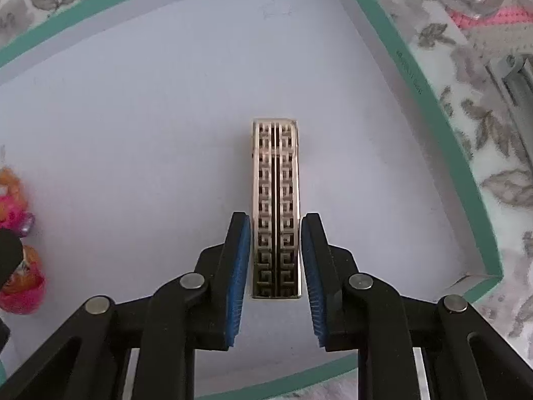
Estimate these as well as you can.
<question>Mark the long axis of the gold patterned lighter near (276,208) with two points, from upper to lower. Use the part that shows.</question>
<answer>(276,118) and (276,298)</answer>
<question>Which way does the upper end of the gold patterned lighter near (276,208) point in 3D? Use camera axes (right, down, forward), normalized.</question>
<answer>x=0.01, y=-0.98, z=0.19</answer>
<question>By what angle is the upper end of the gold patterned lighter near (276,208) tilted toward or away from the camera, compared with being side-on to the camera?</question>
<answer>away from the camera by 10°</answer>
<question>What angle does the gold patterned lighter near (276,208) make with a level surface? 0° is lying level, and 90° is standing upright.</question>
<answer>3°</answer>
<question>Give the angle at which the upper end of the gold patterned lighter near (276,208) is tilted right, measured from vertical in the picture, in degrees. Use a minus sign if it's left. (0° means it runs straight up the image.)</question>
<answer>0</answer>
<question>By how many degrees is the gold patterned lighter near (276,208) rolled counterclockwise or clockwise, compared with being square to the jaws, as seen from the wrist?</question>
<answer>0°</answer>
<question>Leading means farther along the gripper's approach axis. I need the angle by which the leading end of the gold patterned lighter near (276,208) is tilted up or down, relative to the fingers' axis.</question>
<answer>up by 53°</answer>
